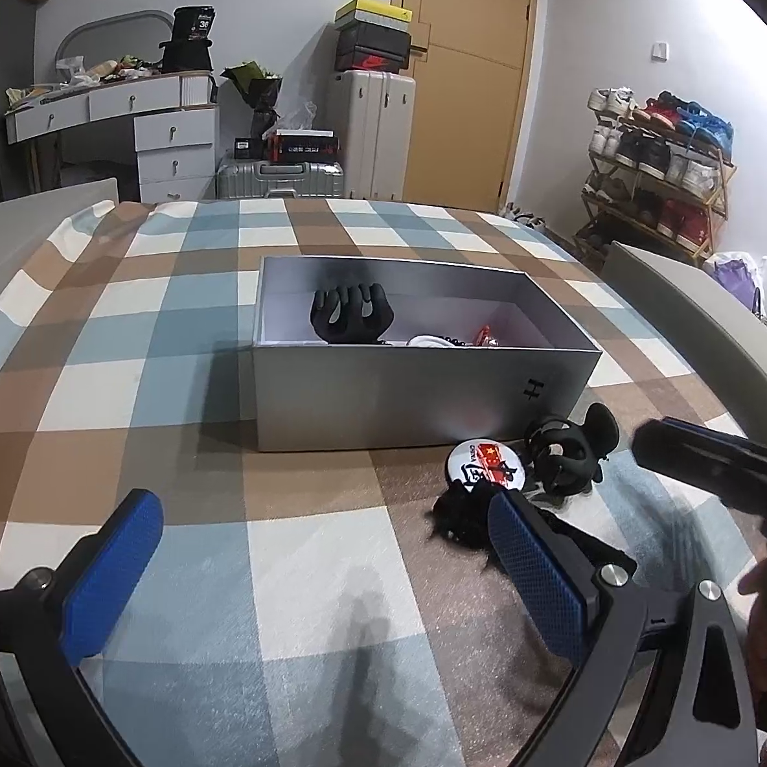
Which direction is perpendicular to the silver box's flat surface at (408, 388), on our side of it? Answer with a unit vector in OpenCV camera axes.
[0.20, 0.64, -0.74]
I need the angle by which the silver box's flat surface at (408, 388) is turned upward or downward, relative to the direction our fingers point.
25° down
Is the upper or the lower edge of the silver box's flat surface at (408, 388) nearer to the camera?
Upper
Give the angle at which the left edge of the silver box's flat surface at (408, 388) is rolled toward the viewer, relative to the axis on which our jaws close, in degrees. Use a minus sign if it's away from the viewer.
5
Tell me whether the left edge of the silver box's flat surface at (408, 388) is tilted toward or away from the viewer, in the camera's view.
Toward
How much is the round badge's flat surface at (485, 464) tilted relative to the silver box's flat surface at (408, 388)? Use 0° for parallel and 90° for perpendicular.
88°
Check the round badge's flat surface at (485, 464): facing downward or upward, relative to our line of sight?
Up
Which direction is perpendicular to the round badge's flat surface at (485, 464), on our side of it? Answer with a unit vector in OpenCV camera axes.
[0.05, -0.78, -0.62]
